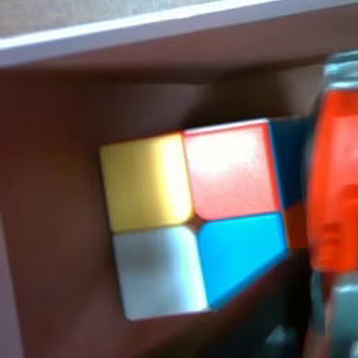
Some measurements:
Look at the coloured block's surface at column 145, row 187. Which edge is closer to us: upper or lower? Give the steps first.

Normal (right, down, forward): [-0.57, 0.20, -0.80]
Result: Upper.

